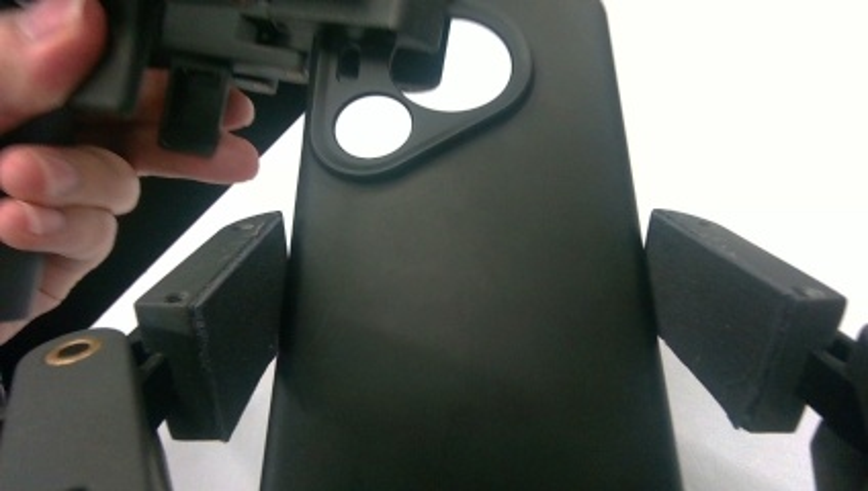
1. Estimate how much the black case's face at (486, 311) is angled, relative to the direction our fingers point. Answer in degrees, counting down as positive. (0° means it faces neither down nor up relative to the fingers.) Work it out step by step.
Normal (right, down, forward): (0.00, -0.34, -0.94)
Fingers: (-0.01, -0.31, 0.95)
Result: -38
